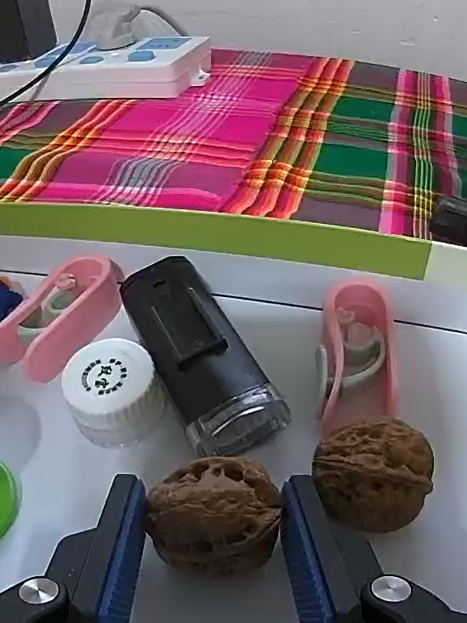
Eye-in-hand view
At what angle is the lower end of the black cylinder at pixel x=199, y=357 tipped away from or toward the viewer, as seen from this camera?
Toward by 39°.
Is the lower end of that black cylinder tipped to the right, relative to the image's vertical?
Yes.
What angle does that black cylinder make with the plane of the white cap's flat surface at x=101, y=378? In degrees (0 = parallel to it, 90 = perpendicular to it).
0°.
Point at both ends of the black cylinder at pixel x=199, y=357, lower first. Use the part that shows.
x=250, y=451 and x=148, y=263
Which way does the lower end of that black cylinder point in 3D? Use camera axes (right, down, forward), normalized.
[0.42, 0.65, -0.63]
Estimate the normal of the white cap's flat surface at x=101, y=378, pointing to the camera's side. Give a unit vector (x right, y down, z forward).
[-0.06, -0.67, -0.74]
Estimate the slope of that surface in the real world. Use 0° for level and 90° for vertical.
3°.
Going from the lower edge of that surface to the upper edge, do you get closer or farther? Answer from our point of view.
Farther.
